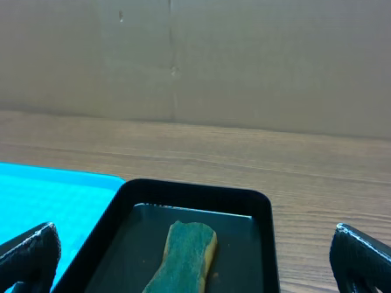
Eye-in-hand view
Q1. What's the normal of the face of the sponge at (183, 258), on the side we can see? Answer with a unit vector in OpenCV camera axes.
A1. (-0.17, -0.88, -0.45)

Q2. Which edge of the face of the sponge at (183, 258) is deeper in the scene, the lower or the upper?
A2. Upper.

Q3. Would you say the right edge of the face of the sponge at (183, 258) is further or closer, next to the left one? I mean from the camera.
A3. Closer.

